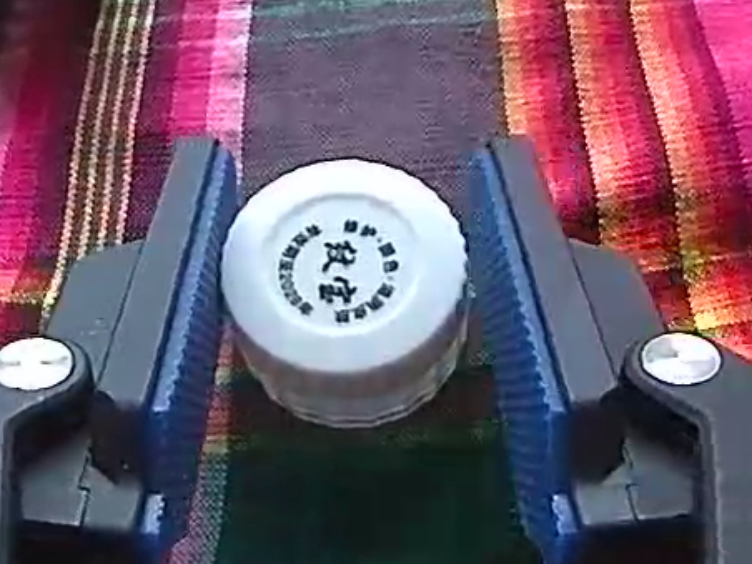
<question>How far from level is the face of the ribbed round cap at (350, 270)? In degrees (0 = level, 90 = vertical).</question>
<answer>8°</answer>
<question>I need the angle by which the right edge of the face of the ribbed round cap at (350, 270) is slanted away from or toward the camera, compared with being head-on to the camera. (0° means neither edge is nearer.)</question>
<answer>toward by 5°</answer>
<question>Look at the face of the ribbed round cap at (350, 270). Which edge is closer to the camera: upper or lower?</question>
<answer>lower</answer>
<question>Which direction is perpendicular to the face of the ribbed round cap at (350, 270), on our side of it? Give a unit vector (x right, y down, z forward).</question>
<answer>(-0.07, -0.27, -0.96)</answer>
